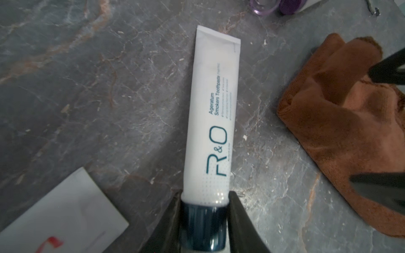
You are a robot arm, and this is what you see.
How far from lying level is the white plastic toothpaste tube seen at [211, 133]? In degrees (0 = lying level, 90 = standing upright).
13°

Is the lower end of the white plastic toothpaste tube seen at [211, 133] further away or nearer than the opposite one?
nearer

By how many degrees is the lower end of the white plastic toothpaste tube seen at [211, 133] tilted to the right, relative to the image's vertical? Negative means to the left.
-4

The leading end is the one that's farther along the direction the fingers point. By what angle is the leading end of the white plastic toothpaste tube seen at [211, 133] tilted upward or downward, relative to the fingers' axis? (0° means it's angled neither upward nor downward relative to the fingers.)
35° upward

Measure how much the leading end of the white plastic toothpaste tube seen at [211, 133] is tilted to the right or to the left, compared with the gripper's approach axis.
7° to the right

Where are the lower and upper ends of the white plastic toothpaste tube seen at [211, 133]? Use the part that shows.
[202, 251] and [219, 26]

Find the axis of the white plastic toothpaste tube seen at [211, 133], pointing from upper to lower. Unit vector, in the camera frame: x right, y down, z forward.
(-0.10, 0.89, -0.45)

